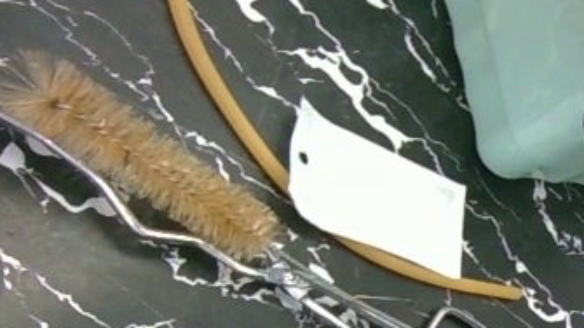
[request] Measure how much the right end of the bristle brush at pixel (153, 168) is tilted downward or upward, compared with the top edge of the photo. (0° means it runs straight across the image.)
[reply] Down by 34 deg.
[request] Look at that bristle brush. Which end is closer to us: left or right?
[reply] Left.
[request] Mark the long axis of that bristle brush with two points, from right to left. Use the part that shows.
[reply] (270, 247) and (4, 68)
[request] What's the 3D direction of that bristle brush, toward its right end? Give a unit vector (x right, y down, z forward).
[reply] x=0.75, y=0.62, z=0.24
